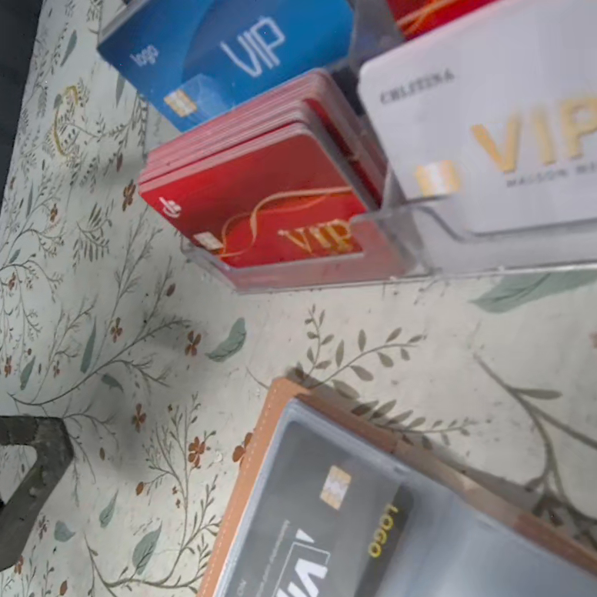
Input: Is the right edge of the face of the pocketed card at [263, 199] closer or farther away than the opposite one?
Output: closer
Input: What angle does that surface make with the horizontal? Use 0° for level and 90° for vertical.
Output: 72 deg
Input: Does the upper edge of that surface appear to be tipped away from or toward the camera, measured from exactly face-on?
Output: toward
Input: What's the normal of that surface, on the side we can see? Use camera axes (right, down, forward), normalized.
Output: [-0.37, 0.82, -0.44]
